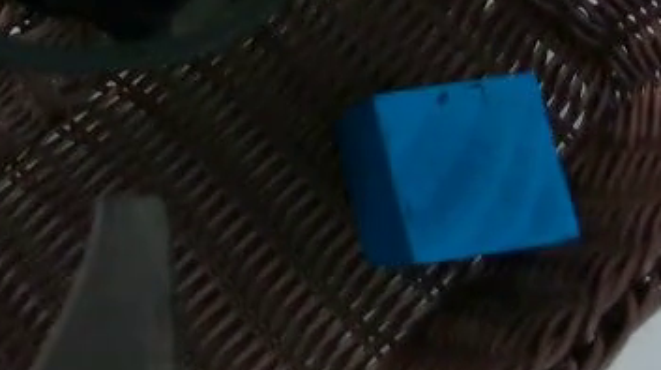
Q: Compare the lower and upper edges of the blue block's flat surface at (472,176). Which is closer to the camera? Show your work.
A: Normal (right, down, forward): x=0.26, y=-0.14, z=-0.95
Result: The lower edge
